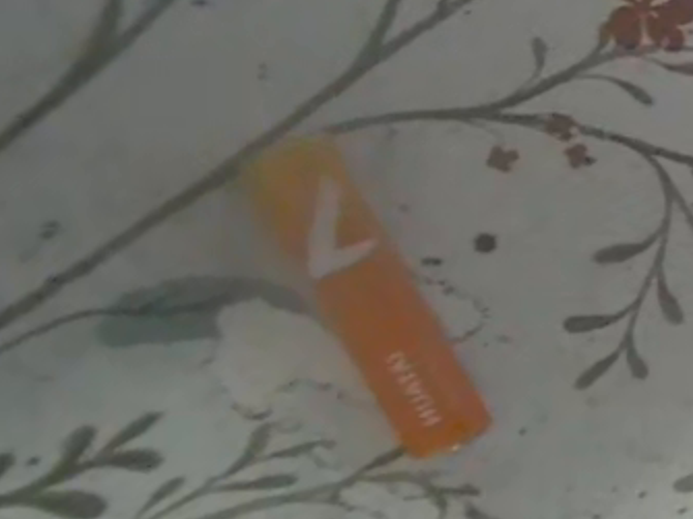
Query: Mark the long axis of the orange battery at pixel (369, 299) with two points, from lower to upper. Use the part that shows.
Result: (455, 447) and (278, 143)
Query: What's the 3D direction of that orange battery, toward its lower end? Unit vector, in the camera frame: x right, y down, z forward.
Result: x=0.43, y=0.90, z=-0.07
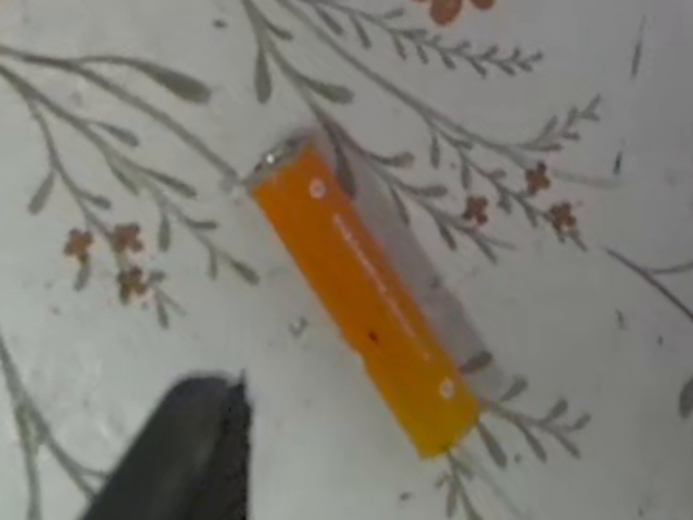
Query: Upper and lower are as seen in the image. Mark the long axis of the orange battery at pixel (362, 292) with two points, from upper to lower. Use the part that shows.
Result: (273, 151) and (456, 442)
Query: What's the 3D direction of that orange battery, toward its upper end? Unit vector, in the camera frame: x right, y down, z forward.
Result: x=-0.57, y=-0.78, z=-0.25
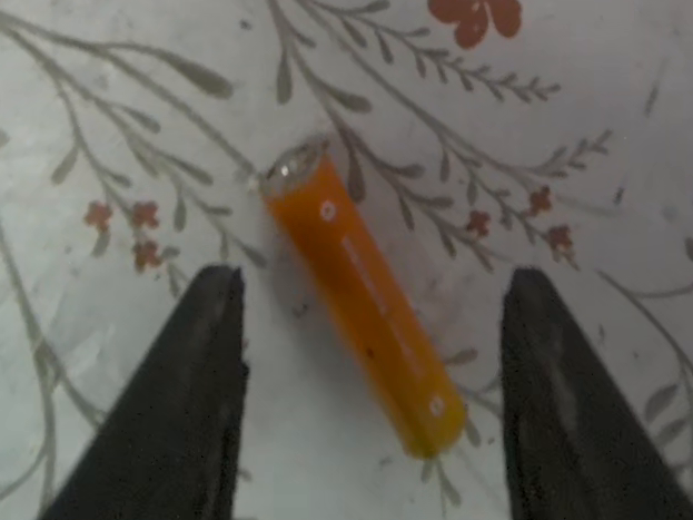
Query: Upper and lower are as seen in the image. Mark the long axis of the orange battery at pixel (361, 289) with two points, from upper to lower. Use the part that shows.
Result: (289, 151) and (444, 450)
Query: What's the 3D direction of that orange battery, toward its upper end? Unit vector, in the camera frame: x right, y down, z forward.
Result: x=-0.47, y=-0.77, z=-0.43
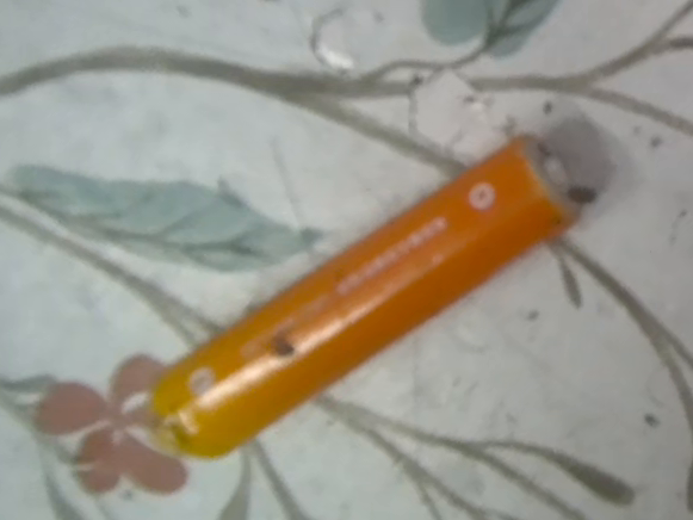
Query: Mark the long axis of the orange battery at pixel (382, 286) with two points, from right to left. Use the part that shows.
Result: (559, 166) and (160, 436)
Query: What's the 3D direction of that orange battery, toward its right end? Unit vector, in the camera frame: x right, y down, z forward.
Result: x=0.75, y=-0.53, z=-0.41
